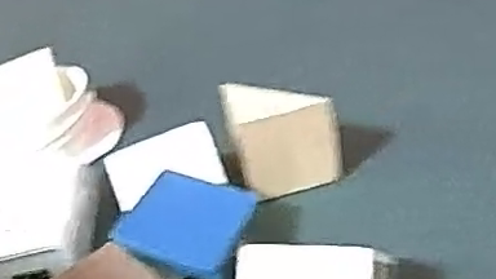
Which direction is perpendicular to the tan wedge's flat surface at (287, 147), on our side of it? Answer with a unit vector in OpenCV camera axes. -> x=0.22, y=0.47, z=-0.86
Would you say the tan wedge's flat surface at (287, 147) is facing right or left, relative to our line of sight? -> Right
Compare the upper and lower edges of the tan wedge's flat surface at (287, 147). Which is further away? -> The lower edge
